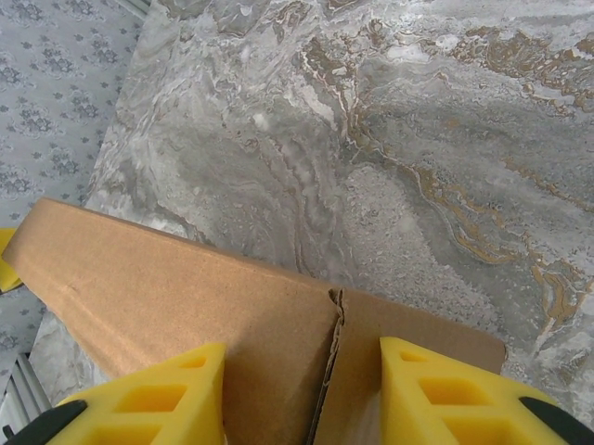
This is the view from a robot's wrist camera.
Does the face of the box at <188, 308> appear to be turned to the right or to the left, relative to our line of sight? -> Left.
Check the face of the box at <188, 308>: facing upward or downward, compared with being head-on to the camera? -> Up.
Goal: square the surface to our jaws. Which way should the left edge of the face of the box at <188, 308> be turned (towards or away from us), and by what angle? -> Turn it 36 deg towards us.
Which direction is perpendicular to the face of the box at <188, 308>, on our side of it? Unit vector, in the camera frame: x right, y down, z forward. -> x=-0.60, y=-0.36, z=-0.71
